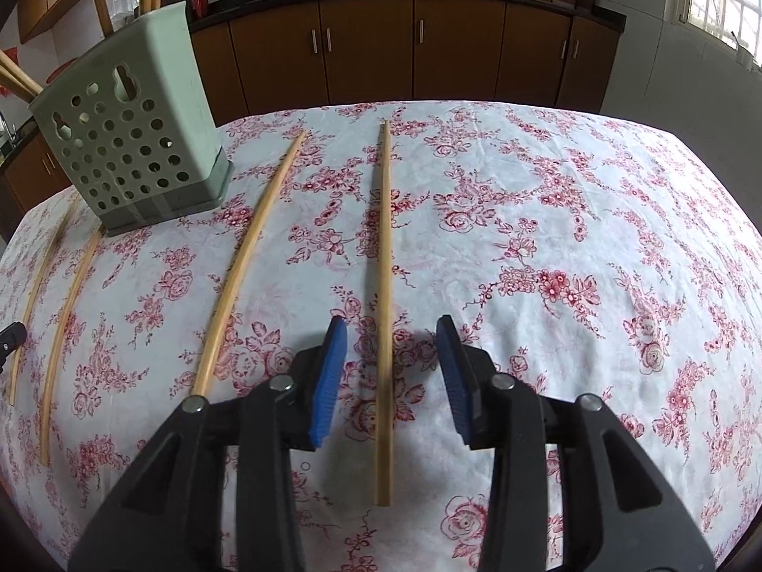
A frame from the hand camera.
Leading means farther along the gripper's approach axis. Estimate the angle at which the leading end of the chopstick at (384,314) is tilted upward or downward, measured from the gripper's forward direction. Up by 36°.
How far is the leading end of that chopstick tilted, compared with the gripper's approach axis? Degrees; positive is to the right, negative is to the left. -1
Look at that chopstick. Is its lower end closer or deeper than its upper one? Closer.
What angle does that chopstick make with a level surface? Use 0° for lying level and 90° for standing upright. 0°.
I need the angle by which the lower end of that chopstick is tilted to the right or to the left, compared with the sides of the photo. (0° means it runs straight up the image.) 0°.
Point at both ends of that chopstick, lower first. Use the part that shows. (384,505) and (386,120)
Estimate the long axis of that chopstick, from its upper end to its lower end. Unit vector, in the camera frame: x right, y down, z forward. x=-0.01, y=0.83, z=-0.55
